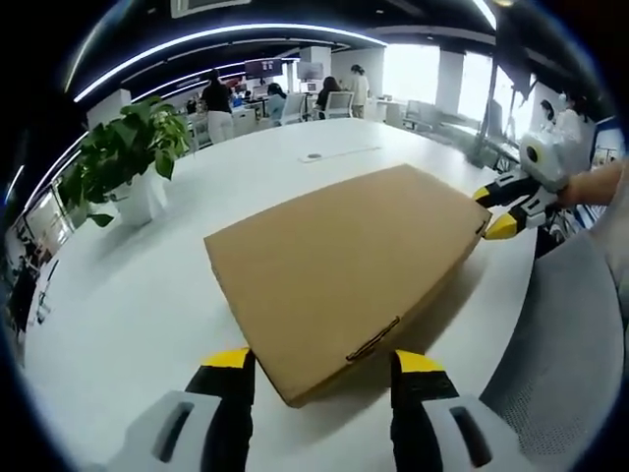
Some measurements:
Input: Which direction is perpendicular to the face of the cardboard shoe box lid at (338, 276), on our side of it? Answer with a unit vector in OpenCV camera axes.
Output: [-0.04, -0.75, -0.66]
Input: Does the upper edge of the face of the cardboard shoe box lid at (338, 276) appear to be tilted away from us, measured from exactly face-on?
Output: yes
